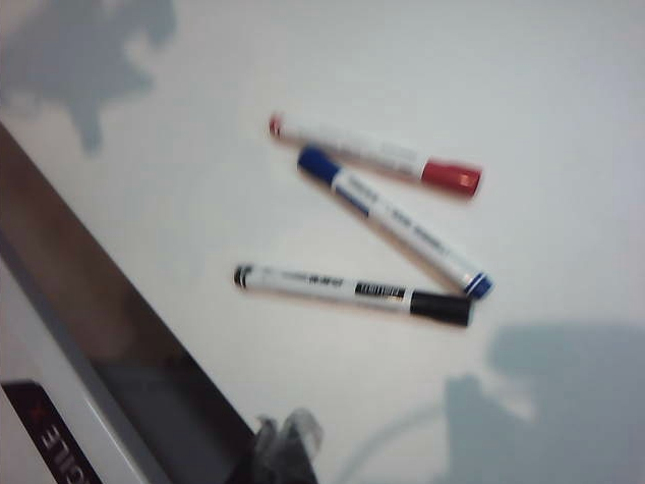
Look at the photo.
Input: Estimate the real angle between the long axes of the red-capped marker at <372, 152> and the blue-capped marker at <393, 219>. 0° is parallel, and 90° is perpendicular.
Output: 16°.
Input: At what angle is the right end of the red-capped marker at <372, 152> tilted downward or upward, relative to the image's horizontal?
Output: 17° downward.
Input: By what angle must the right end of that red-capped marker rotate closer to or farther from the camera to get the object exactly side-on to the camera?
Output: Turn it 22° farther from the camera.
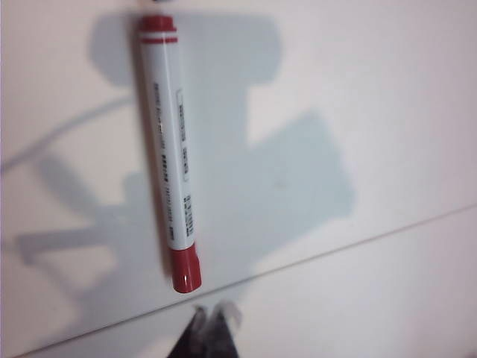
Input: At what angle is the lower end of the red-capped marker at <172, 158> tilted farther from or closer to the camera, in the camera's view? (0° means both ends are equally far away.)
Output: 28° farther from the camera.
